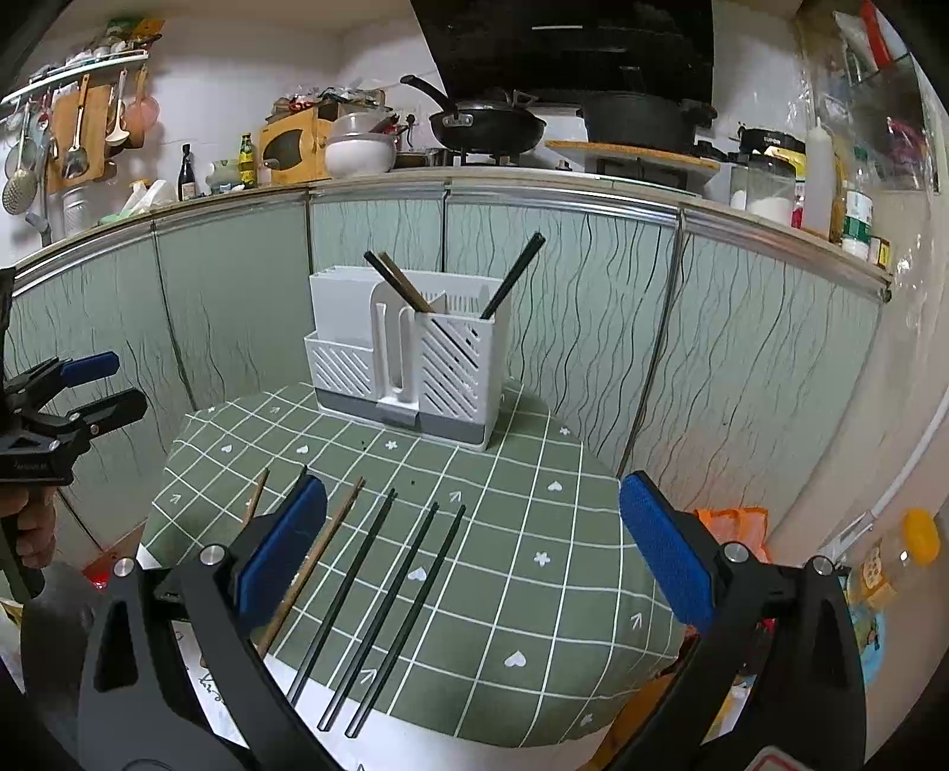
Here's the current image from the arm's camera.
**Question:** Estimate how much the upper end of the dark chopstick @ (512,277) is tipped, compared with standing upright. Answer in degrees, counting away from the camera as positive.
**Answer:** -16

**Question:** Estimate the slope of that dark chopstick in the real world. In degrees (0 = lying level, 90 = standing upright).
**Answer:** 60 degrees

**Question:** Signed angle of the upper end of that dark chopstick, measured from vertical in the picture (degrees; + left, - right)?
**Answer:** -34

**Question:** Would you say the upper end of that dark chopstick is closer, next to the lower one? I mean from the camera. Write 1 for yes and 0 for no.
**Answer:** 1

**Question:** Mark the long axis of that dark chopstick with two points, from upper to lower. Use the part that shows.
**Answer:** (542,233) and (482,320)

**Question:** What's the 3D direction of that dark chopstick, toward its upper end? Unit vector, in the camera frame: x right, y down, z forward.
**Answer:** [0.44, -0.57, -0.69]

